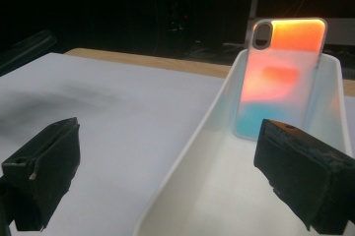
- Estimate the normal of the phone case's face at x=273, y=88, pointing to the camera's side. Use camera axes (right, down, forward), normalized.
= (-0.14, 0.14, -0.98)
